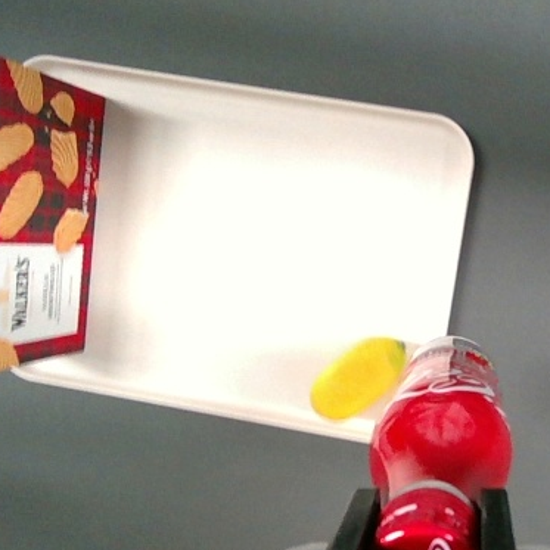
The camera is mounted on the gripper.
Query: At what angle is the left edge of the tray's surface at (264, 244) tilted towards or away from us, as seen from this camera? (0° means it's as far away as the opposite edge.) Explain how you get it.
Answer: Normal (right, down, forward): [-0.35, 0.03, -0.94]
Result: 21 degrees away
